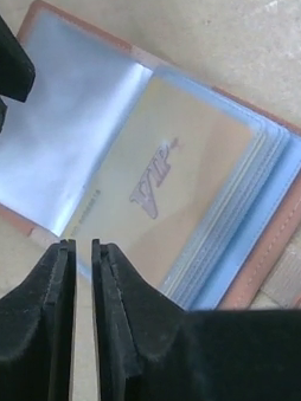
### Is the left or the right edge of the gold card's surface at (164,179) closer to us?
right

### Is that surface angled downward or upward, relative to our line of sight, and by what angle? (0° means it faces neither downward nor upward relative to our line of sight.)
up by 8°

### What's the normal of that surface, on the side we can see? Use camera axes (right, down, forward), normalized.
x=-0.49, y=-0.09, z=-0.87

